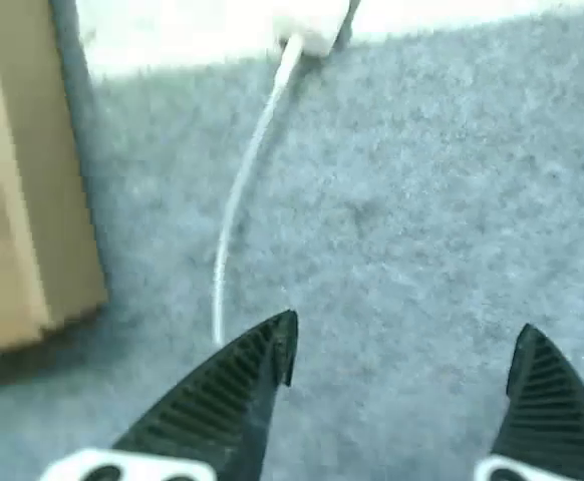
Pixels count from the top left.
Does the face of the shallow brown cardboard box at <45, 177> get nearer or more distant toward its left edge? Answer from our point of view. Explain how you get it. Normal (right, down, forward): x=0.98, y=-0.17, z=-0.03
Result: Nearer.
